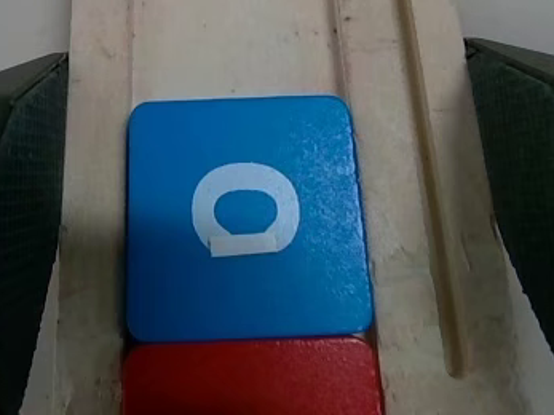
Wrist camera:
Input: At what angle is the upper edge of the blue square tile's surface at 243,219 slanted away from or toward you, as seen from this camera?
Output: 4° away
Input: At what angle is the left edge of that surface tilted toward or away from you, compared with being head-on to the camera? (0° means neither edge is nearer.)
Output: 4° toward
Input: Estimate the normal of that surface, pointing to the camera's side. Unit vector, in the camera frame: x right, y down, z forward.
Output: x=0.12, y=-0.09, z=-0.99
